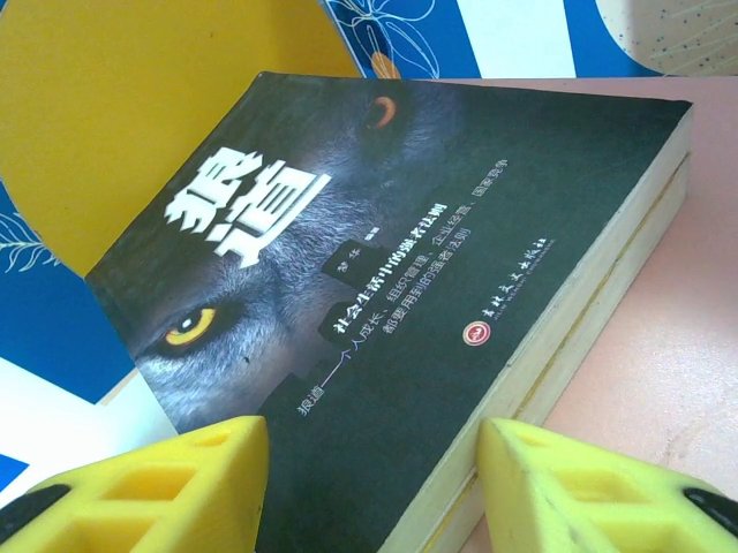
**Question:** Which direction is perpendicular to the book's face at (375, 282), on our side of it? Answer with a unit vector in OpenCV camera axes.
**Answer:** x=-0.47, y=-0.56, z=-0.68

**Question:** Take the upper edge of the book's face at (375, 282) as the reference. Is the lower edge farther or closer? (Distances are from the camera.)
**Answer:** Closer

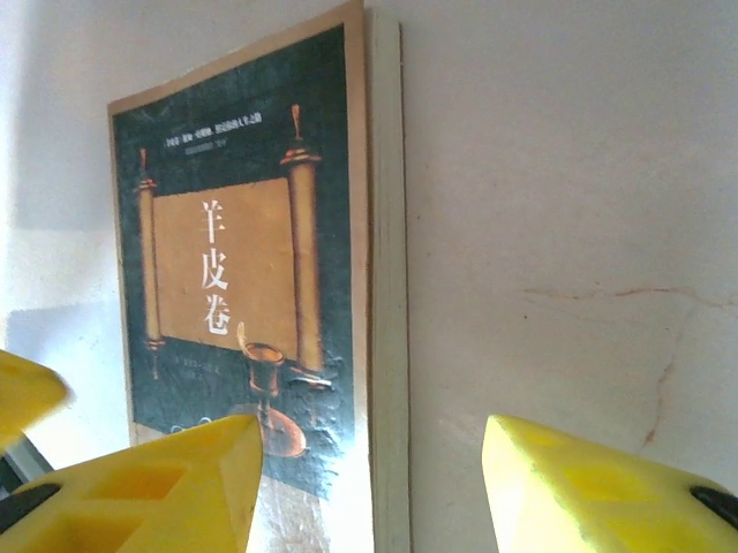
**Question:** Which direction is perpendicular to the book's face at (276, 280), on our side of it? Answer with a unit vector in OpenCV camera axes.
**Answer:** x=-0.58, y=0.08, z=-0.81

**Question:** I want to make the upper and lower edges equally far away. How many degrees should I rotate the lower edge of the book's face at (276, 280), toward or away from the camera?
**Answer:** Turn it toward the camera by 7°

